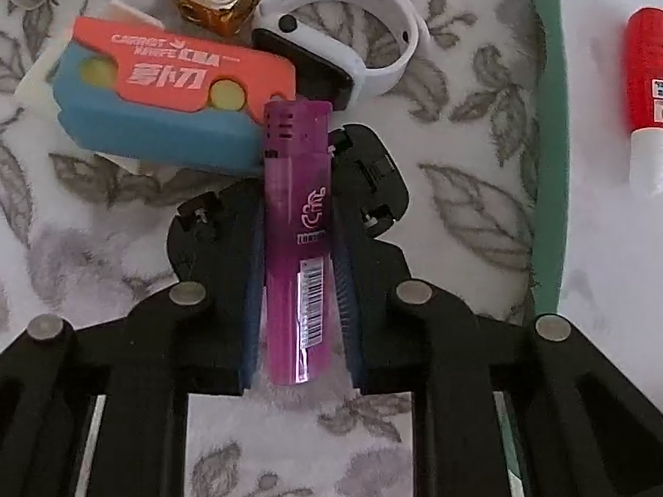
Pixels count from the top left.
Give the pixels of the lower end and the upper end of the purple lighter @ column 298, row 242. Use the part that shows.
column 299, row 385 and column 298, row 97
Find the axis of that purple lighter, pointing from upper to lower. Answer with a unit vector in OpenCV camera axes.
[0.00, 0.96, 0.27]
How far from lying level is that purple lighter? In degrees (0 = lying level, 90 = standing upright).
11°
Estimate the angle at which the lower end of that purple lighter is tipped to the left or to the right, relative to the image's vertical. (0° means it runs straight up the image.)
0°
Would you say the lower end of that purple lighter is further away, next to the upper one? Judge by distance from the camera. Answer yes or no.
Yes
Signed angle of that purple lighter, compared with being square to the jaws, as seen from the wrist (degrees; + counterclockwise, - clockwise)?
1
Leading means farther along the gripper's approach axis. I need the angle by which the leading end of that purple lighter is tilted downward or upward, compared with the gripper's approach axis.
Upward by 71°
